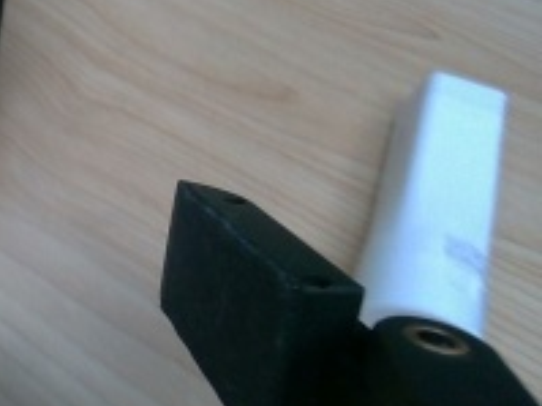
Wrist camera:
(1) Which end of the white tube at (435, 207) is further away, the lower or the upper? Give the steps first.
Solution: Ends: upper (461, 75); lower (411, 335)
Axis, lower to upper (right, down, forward): [0.24, -0.66, 0.71]
Result: the upper end
